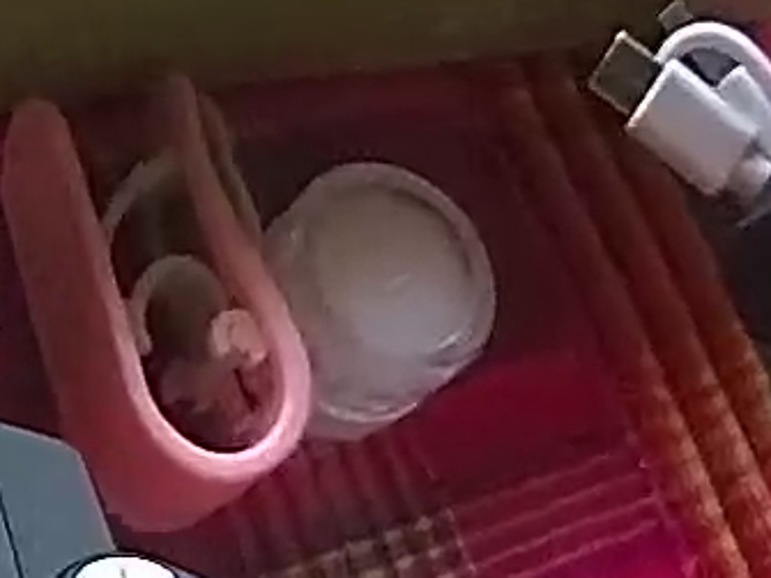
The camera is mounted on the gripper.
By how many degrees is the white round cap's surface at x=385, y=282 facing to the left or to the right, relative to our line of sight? 31 deg to the right
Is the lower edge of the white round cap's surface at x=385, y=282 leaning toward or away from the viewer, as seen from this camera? toward the viewer
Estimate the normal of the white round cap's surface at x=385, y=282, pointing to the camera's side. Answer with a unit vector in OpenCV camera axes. (0.47, -0.41, -0.78)
